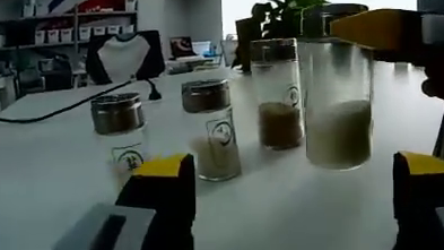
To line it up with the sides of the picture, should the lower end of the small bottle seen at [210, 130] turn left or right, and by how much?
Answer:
turn it 11° left
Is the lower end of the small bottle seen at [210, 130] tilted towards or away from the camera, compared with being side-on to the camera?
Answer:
away
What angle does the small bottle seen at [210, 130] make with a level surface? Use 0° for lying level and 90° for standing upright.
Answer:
86°
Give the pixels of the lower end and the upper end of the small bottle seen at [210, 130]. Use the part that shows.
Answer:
[222, 180] and [202, 80]
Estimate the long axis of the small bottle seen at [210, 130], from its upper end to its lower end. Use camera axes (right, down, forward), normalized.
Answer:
x=0.16, y=0.95, z=0.25
